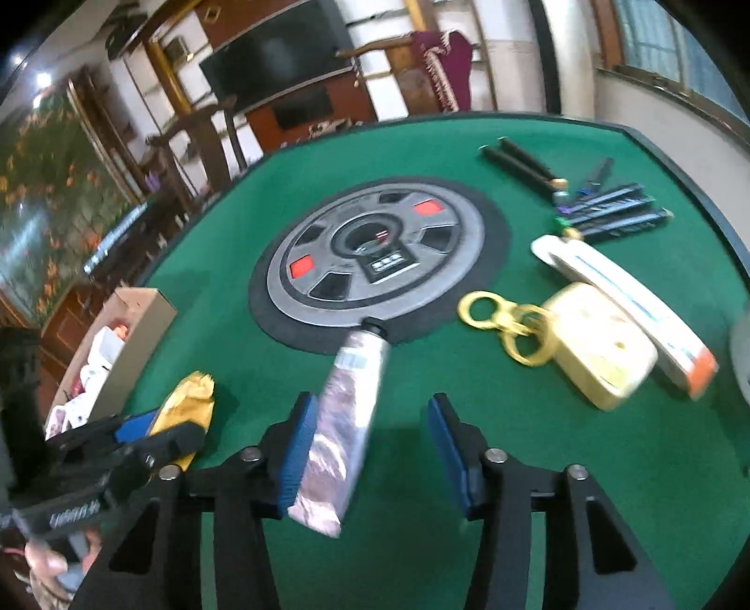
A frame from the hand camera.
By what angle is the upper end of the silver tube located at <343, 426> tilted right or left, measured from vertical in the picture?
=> 15° right.
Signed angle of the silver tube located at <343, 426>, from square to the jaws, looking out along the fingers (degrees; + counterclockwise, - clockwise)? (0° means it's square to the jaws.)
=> -18
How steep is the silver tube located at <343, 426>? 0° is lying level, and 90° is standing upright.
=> 9°.
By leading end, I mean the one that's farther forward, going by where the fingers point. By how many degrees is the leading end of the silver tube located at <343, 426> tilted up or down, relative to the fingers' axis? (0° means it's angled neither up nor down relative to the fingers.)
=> 51° up.
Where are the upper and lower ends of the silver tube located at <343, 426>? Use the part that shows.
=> <372, 318> and <315, 532>
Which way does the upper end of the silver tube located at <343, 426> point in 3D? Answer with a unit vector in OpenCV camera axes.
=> [0.23, -0.85, 0.46]
